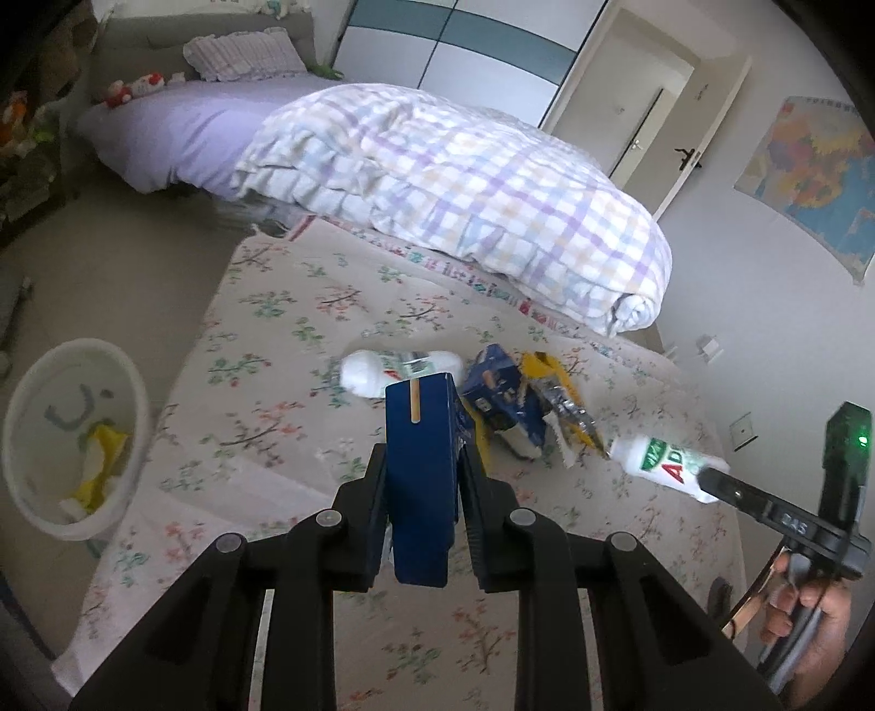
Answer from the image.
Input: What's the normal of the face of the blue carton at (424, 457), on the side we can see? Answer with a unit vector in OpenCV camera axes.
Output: x=-0.12, y=-0.36, z=-0.92
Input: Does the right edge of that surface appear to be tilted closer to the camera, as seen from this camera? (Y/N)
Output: Y
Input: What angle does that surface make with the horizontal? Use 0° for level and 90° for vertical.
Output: 34 degrees
